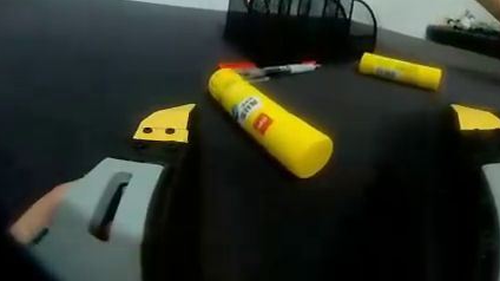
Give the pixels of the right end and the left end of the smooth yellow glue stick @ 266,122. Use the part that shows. 324,165 and 213,74
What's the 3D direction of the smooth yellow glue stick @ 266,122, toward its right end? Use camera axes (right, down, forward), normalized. [0.52, 0.54, -0.66]
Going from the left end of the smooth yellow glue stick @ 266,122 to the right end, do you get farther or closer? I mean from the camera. closer
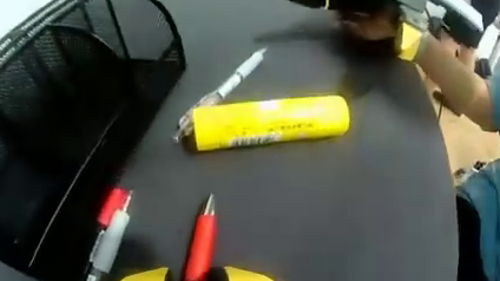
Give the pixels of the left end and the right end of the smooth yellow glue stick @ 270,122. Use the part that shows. 191,131 and 349,115
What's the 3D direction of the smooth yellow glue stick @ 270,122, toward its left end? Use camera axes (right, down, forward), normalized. [-0.98, 0.11, -0.15]
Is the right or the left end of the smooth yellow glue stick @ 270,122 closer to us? the left end
